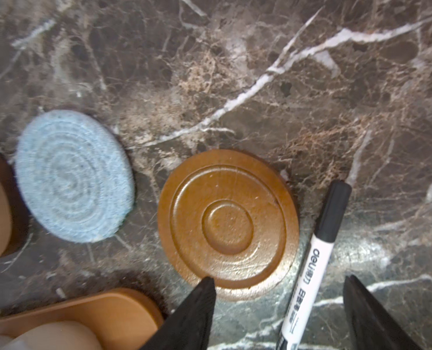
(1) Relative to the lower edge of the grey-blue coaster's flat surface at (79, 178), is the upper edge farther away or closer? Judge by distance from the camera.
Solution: Closer
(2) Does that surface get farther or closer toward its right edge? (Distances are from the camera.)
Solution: Closer
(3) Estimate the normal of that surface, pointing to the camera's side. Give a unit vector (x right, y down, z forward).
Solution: x=-0.43, y=0.17, z=-0.89
